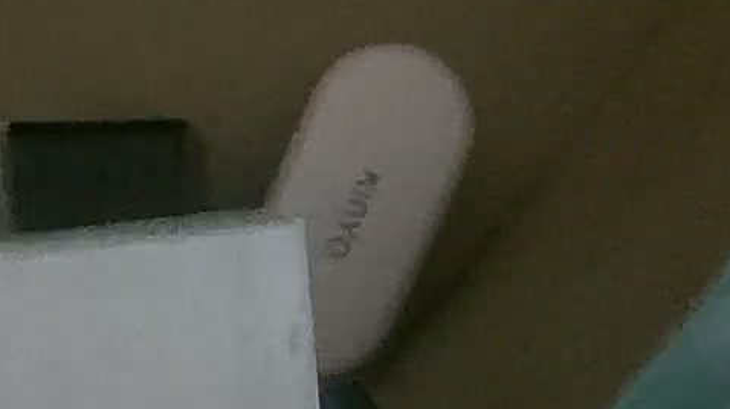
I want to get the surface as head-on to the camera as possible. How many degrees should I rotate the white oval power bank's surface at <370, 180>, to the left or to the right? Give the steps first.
Normal (right, down, forward): (0.05, -0.03, -1.00)
Result: turn it left by 3°
